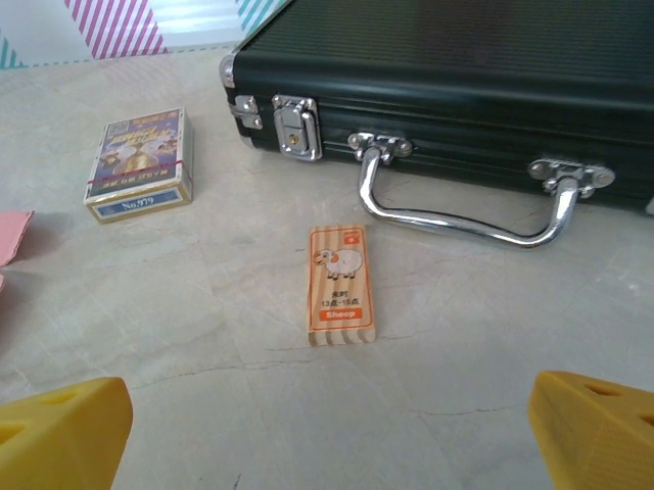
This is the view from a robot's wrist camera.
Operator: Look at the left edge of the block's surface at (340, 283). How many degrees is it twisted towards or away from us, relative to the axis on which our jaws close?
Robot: 8 degrees away
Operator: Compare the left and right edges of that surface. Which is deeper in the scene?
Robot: left
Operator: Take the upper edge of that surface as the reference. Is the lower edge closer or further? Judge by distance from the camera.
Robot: closer
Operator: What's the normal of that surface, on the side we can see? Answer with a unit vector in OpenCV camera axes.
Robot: (-0.15, -0.63, -0.76)
